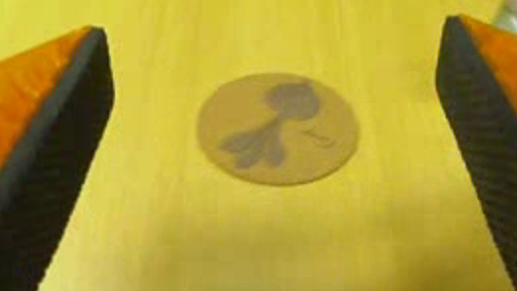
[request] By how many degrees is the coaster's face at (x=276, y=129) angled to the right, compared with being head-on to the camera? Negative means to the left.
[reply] 0
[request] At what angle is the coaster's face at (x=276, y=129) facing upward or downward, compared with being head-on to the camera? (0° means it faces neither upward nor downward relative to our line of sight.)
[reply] up by 30°
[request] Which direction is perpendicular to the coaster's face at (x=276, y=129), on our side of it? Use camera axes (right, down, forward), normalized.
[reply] [-0.03, -0.47, -0.88]
